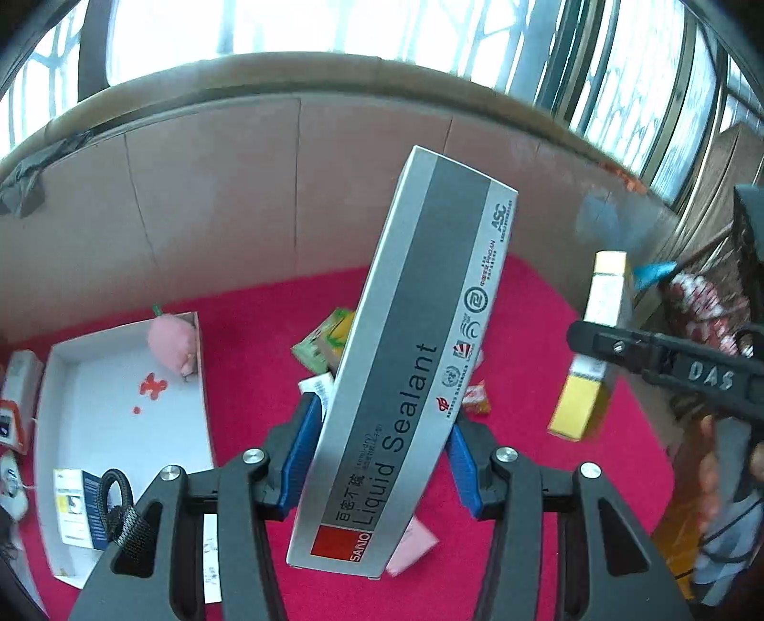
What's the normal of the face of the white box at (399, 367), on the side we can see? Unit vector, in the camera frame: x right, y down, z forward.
[0.12, 0.00, -0.99]
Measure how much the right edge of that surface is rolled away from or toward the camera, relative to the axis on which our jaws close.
5 degrees away from the camera
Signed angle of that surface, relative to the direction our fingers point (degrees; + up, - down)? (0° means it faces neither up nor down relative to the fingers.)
13
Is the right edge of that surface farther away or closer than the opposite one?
farther away
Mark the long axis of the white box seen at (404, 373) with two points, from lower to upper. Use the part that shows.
(320, 577) and (473, 161)
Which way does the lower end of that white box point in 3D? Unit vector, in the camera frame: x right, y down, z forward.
[-0.33, 0.94, -0.03]
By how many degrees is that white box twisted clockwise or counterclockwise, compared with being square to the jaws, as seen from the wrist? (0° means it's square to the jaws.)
20 degrees clockwise
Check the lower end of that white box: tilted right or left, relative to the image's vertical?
left
